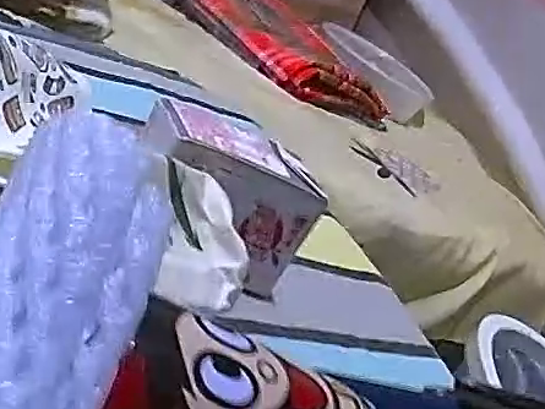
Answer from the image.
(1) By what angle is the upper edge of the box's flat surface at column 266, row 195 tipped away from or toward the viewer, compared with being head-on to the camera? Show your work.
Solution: Normal (right, down, forward): (0.33, 0.49, -0.81)
Result: 30° toward.
